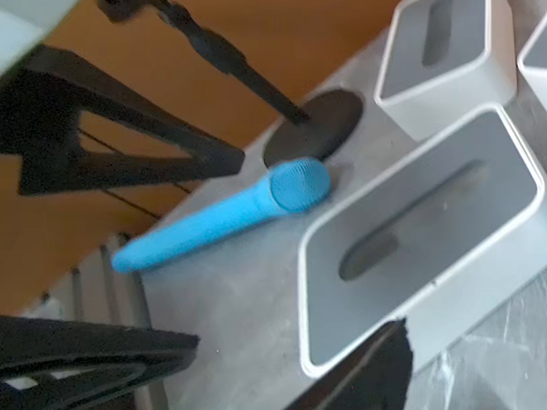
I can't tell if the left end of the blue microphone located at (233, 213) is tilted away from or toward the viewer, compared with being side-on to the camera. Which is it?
away
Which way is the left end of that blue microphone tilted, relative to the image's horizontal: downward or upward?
down
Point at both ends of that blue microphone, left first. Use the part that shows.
(113, 268) and (327, 170)
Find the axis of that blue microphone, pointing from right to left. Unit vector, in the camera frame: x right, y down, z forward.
x=-0.64, y=0.30, z=0.71
